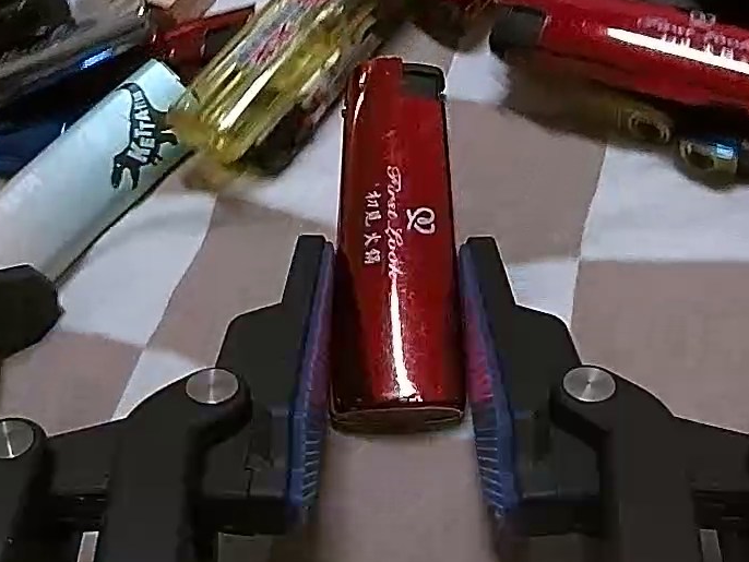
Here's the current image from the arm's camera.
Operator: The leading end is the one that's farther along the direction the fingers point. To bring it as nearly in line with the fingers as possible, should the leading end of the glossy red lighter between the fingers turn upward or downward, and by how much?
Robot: Turn it 34° down.
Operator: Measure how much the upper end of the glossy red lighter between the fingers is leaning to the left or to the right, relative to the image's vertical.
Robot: 0°.
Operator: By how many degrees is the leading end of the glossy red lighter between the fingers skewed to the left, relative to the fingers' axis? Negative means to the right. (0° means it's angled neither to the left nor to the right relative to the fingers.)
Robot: 0
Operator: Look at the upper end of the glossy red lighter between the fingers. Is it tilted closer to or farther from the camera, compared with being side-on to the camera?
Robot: Farther.
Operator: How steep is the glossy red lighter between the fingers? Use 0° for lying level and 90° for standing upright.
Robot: 1°.
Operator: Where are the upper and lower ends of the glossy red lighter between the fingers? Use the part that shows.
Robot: (398, 57) and (398, 431)
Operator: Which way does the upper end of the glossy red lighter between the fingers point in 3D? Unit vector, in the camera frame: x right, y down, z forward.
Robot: [0.02, -0.91, 0.42]
